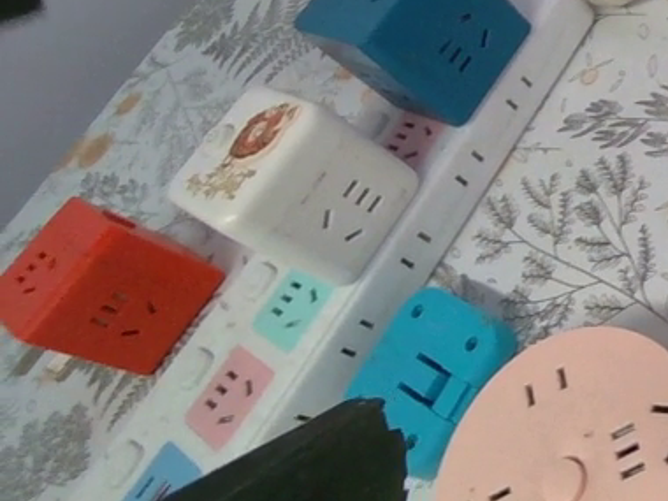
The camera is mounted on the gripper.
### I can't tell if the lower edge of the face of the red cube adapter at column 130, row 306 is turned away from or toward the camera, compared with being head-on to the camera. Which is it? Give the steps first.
Normal (right, down, forward): x=0.47, y=0.27, z=-0.84
Result: Away

